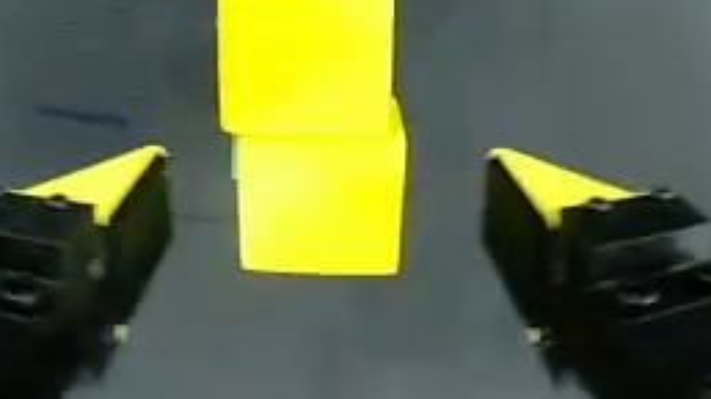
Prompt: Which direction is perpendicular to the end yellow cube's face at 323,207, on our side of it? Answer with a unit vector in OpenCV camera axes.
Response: (0.03, 0.43, -0.90)

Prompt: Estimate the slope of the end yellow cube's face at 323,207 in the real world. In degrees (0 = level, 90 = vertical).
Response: 1 deg

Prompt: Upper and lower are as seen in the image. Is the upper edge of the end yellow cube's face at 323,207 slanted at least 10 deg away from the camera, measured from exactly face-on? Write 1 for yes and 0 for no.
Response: 0

